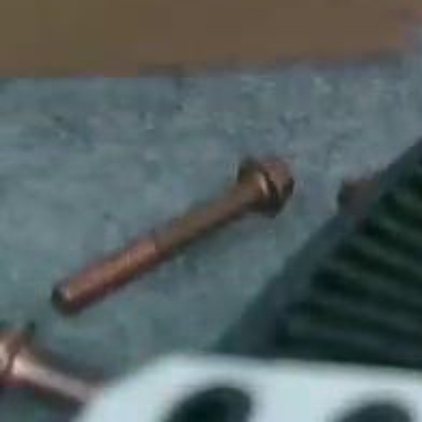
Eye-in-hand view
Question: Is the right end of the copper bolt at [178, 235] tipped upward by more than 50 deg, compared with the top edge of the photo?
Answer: no

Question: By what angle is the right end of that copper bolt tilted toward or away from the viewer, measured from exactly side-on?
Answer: 28 deg away

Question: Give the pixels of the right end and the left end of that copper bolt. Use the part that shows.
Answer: [290, 169] and [55, 307]

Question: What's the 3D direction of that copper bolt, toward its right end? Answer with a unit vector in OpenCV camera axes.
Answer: x=0.76, y=-0.43, z=0.49

